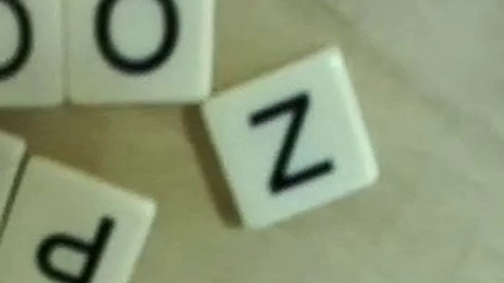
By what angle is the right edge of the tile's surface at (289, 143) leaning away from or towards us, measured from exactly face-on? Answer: 8 deg away
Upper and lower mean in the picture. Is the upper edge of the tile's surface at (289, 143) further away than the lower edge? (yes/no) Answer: no
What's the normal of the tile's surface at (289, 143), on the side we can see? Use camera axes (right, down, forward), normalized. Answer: [0.11, 0.16, -0.98]
